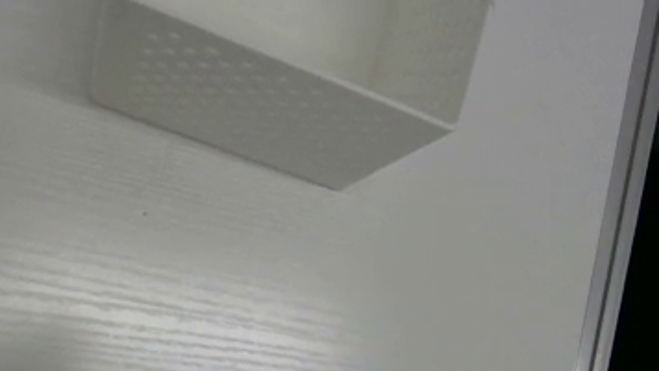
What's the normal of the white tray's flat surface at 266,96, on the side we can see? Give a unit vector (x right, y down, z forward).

(-0.23, 0.93, -0.29)

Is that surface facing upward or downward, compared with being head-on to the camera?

Downward.

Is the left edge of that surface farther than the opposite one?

Yep.

